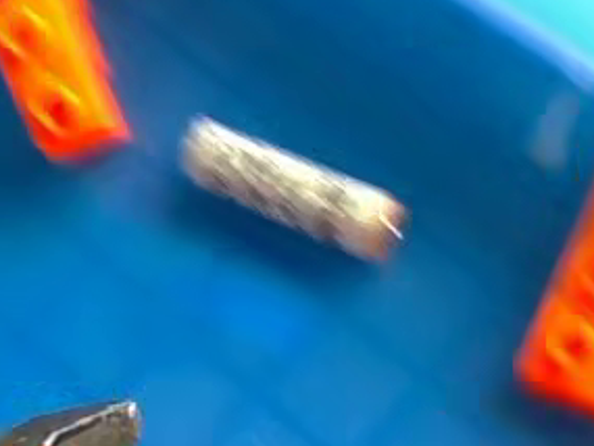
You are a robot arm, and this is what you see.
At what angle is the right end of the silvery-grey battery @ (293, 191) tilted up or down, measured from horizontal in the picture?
Down by 23°.
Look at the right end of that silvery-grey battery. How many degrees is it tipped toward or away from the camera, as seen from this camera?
Toward by 27°.
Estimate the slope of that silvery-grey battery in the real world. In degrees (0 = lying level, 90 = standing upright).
5°.
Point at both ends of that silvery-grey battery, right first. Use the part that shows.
(401, 238) and (182, 144)
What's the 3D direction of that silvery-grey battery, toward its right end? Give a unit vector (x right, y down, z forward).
x=0.83, y=0.36, z=-0.42
